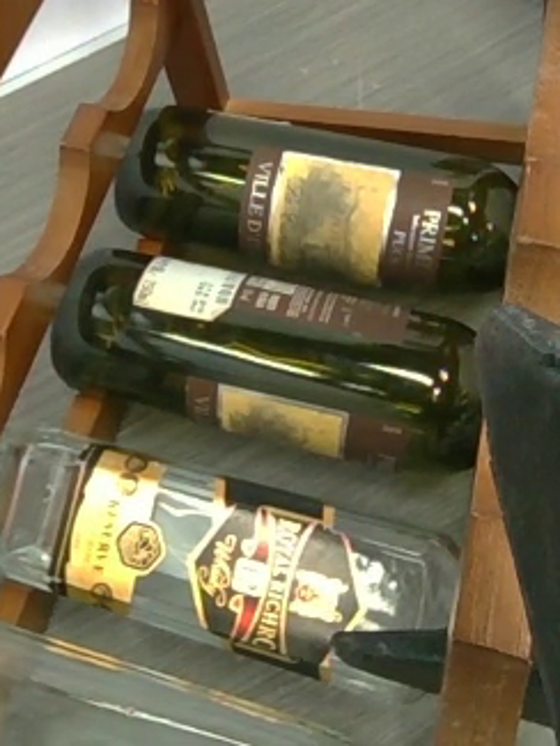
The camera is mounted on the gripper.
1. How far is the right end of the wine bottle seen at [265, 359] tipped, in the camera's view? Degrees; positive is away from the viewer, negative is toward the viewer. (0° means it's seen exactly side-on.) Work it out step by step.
Ends: right [483, 410]; left [56, 310]
Axis, left to right (right, down, forward): (0.97, 0.22, -0.12)
Result: -8
